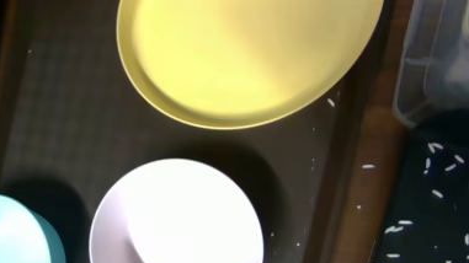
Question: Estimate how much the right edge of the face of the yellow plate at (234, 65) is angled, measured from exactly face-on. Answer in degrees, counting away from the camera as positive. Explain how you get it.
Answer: Normal (right, down, forward): [-0.10, -0.26, -0.96]
Result: -7

